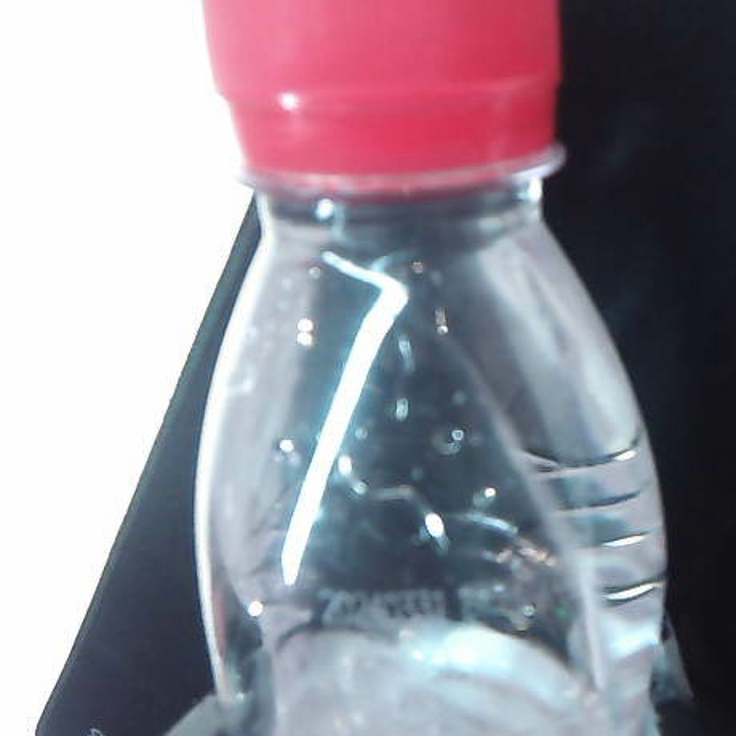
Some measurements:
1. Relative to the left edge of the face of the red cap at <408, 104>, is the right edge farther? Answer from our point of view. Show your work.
Normal (right, down, forward): (-0.45, 0.47, -0.76)
Result: no
